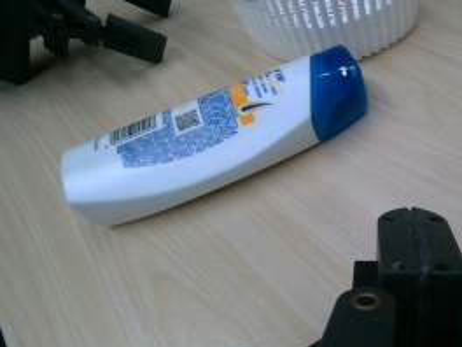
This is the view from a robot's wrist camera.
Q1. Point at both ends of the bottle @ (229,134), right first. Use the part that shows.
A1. (363,77) and (68,202)

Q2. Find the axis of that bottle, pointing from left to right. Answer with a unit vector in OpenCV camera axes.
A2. x=0.89, y=-0.42, z=-0.15

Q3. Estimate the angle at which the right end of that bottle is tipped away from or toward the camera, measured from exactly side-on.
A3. Toward by 7 deg

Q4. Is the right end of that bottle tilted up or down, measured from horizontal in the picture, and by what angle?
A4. Up by 23 deg

